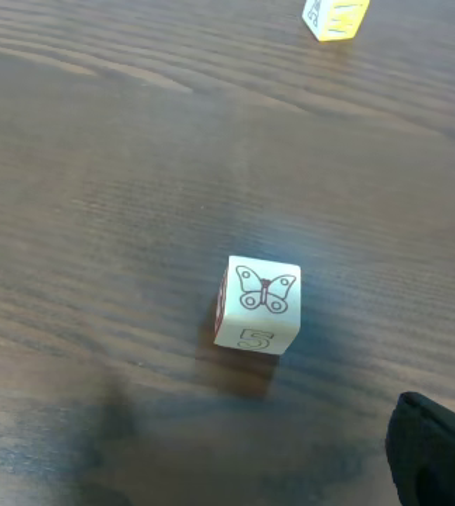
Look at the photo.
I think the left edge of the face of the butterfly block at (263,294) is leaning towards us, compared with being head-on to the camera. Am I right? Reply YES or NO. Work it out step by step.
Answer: Normal (right, down, forward): (0.15, -0.51, -0.85)
Result: YES
